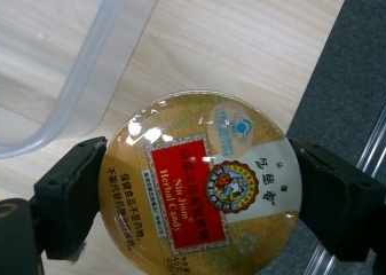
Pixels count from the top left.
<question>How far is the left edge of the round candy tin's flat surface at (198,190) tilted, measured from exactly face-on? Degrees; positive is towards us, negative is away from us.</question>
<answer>6</answer>
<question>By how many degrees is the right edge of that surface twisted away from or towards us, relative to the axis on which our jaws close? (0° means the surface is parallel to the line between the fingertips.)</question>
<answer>0°</answer>
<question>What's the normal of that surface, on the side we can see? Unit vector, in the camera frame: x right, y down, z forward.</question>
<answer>(0.08, 0.05, -1.00)</answer>
